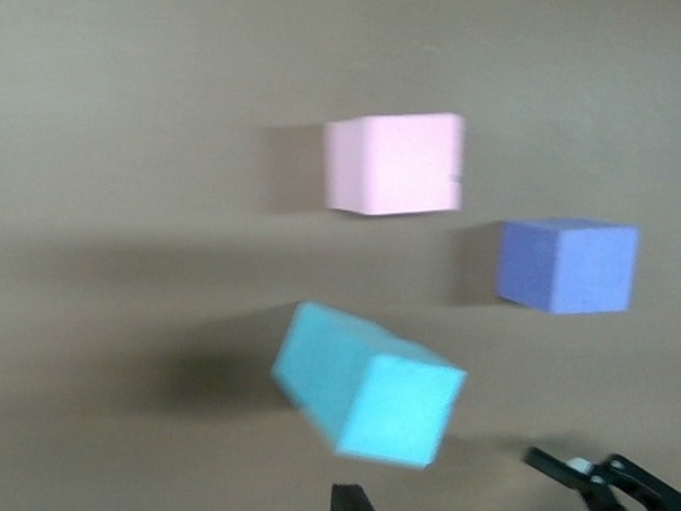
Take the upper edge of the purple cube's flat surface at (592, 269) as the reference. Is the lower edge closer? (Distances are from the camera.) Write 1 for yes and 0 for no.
0

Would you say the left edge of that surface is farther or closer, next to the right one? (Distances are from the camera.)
closer

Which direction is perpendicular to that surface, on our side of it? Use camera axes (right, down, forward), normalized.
x=0.38, y=0.18, z=-0.91

